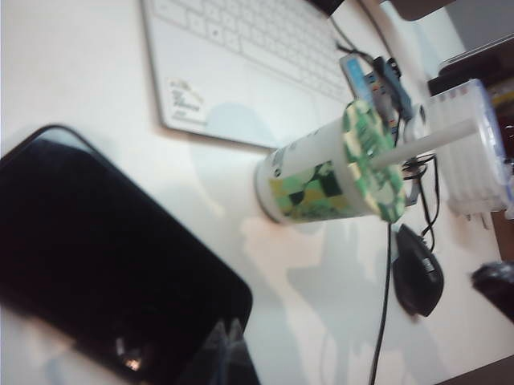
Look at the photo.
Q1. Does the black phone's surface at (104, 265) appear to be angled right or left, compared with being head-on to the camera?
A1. Right

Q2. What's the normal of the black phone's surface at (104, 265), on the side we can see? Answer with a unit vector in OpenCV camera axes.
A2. (0.74, -0.26, -0.63)

